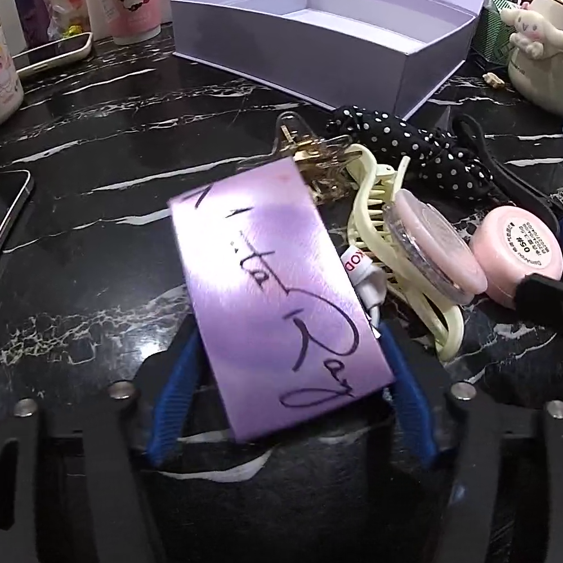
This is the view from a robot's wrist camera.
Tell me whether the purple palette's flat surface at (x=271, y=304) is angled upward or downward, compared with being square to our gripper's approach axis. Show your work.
Normal (right, down, forward): [-0.04, -0.33, -0.94]
Fingers: [0.01, -0.40, 0.92]
Result: up
